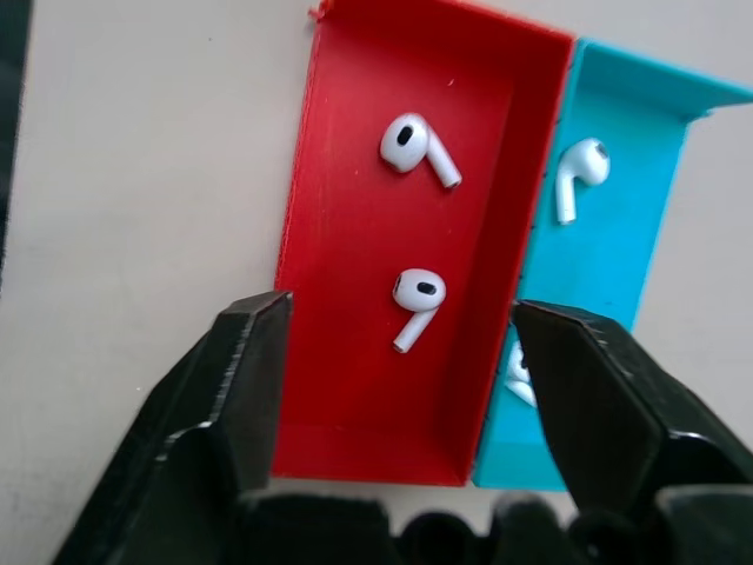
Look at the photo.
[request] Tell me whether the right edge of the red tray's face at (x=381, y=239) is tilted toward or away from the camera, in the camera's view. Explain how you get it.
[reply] Normal (right, down, forward): (0.18, 0.18, -0.97)
Result: Away from the camera.
